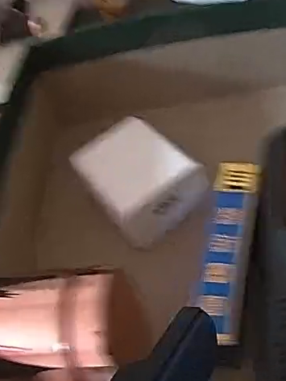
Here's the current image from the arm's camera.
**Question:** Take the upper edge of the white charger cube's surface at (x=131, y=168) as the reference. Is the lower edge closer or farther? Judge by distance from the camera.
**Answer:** closer

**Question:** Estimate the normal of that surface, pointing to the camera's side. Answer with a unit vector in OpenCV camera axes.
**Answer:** x=-0.28, y=-0.64, z=-0.72

